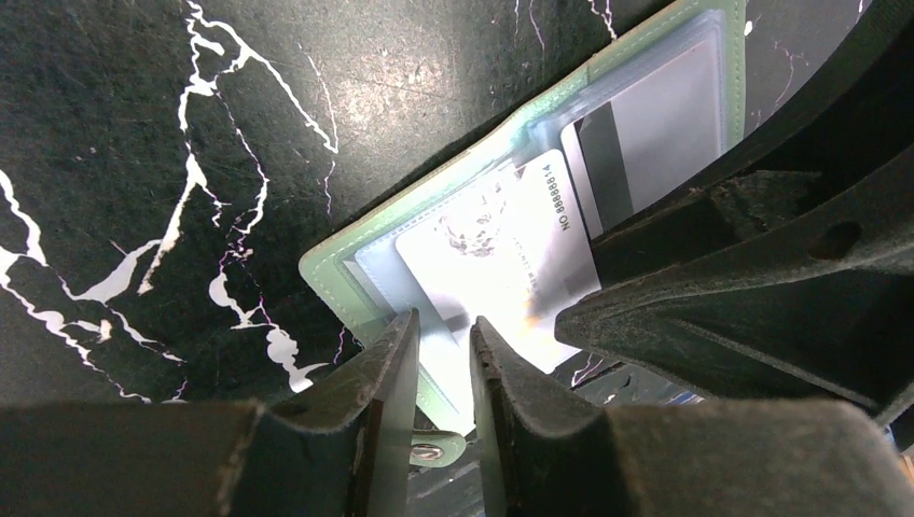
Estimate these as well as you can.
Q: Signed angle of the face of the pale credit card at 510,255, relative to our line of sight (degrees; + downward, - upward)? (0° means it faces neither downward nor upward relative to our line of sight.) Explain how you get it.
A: Normal (right, down, forward): x=0.34, y=0.45, z=-0.82
Result: 30
